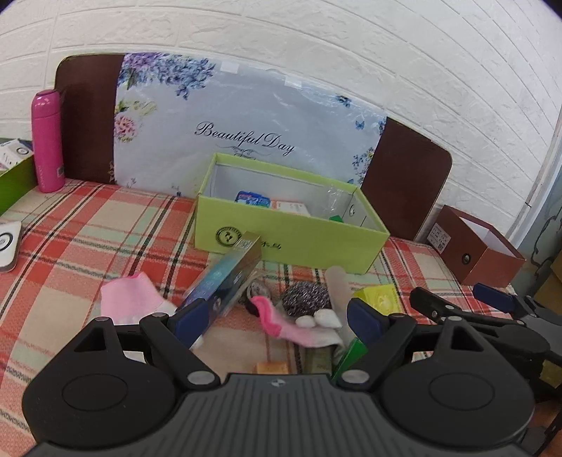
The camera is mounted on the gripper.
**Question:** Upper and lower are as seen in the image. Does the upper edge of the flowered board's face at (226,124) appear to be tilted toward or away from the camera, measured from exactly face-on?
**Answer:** Toward

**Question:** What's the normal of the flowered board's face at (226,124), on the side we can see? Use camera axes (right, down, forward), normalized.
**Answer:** [0.11, 0.55, -0.83]

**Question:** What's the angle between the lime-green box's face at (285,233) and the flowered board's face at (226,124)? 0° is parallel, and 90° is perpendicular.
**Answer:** 4°

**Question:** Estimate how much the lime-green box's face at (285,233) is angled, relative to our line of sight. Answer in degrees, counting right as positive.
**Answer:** 7

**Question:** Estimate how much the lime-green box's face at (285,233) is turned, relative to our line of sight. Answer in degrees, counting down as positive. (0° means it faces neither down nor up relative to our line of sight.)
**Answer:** 38

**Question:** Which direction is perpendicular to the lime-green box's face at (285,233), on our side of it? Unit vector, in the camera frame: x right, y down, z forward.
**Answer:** [0.08, 0.60, -0.79]

